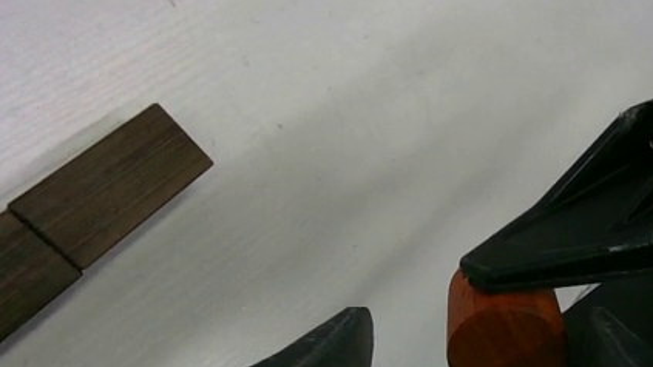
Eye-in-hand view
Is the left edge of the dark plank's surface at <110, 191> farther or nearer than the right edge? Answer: Nearer
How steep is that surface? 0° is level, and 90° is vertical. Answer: 3°
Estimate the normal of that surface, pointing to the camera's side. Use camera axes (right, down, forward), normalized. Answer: x=0.47, y=-0.24, z=-0.85
